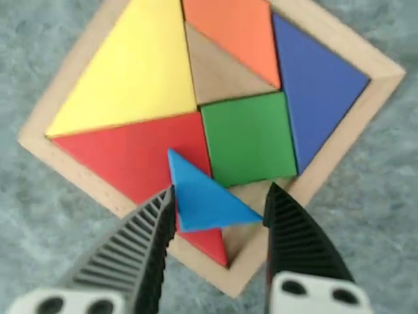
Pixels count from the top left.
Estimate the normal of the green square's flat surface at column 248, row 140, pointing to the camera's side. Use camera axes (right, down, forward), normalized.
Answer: [-0.02, 0.14, -0.99]
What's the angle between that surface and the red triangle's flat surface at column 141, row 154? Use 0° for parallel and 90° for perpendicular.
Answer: 0°
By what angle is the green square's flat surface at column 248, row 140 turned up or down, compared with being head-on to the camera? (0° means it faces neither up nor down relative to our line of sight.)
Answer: 5° down
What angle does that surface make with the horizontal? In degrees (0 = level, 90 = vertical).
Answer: 2°
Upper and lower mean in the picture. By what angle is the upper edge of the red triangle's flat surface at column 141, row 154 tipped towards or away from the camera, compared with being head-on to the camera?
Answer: 8° towards
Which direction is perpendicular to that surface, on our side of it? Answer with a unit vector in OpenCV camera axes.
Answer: [-0.02, 0.14, -0.99]
